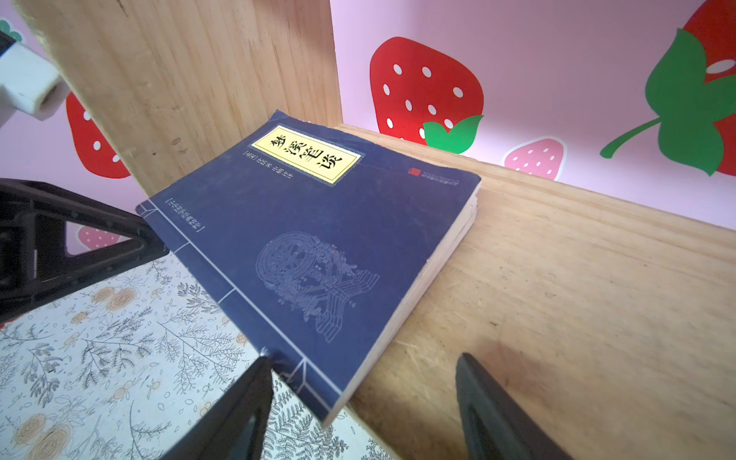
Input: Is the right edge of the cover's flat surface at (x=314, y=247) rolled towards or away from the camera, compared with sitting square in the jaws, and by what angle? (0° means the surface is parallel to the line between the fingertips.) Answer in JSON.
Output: {"direction": "towards", "degrees": 8}
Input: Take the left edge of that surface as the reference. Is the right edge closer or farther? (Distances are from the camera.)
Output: Closer
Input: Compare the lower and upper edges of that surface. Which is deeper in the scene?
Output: The upper edge
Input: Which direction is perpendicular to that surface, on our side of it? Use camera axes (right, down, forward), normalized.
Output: [-0.12, -0.66, -0.74]
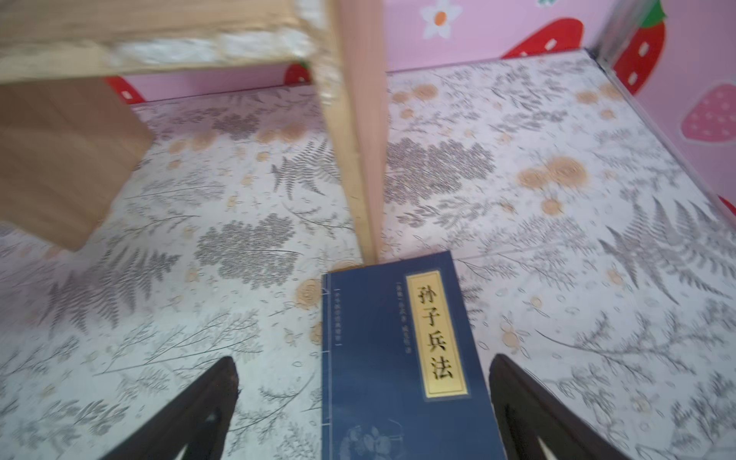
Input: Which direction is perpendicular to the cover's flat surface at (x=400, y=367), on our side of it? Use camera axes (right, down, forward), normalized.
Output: [-0.19, -0.48, -0.85]
